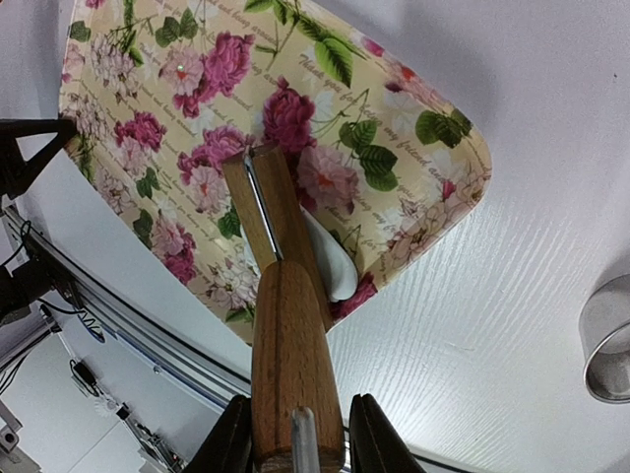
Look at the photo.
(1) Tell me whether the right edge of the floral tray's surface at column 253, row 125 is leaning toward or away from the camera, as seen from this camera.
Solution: Toward.
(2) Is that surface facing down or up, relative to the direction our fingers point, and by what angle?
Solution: Down by 2 degrees.
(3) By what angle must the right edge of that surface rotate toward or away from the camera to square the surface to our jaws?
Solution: Turn it away from the camera by 27 degrees.
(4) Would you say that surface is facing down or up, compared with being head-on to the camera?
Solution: Down.
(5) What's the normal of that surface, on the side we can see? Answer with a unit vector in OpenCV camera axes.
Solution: [-0.44, 0.43, -0.79]
